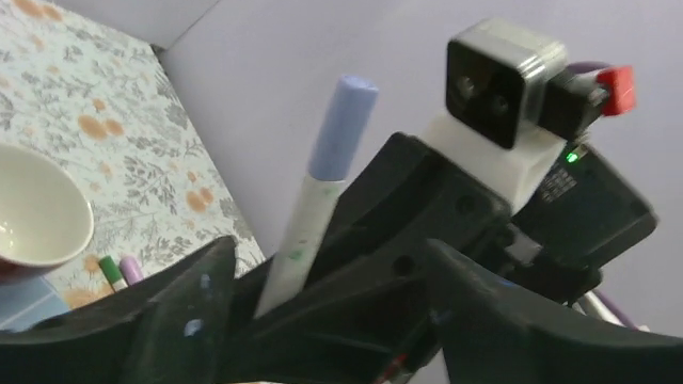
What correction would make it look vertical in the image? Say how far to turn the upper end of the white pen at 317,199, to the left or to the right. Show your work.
Ends: upper 362,78; lower 271,322
Result: Turn it left by 20 degrees

